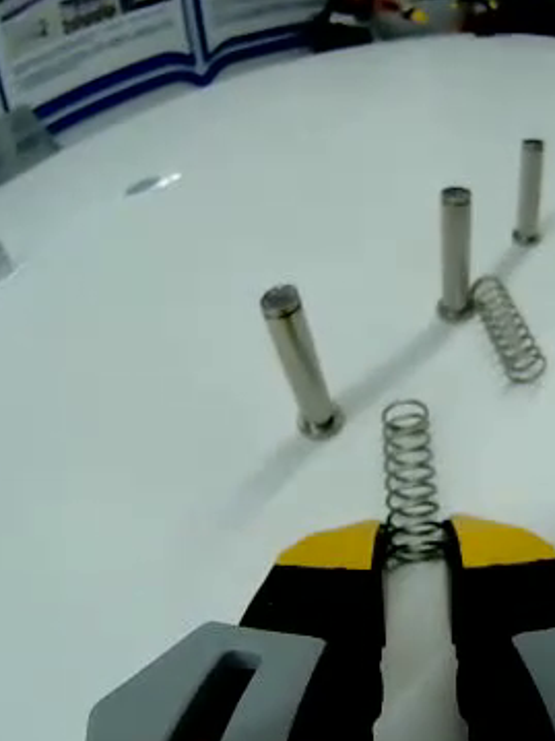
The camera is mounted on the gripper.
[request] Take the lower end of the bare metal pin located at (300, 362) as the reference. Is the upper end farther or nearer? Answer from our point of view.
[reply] Nearer.
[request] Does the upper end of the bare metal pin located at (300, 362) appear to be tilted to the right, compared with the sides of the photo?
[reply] No.
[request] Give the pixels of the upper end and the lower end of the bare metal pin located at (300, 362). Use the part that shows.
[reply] (275, 286) and (327, 436)
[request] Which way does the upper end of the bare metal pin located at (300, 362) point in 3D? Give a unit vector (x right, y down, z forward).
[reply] (-0.27, -0.66, -0.70)
